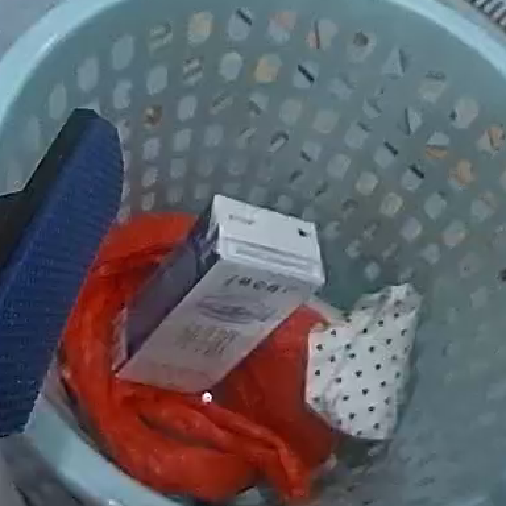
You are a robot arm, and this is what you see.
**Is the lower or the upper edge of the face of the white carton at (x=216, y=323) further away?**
lower

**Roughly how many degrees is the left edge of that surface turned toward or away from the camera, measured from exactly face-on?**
4° toward

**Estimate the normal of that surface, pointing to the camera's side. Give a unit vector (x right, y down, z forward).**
(0.06, 0.79, -0.61)

